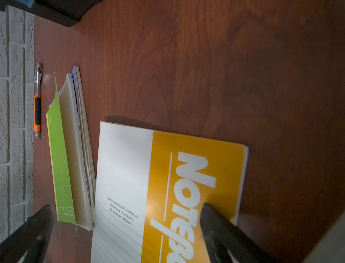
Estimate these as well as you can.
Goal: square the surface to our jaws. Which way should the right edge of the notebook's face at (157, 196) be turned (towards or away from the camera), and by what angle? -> Turn it 46 degrees away from the camera.
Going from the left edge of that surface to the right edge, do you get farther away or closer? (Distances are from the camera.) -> Closer.
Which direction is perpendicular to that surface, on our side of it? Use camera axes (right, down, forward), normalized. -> [-0.50, 0.01, -0.87]
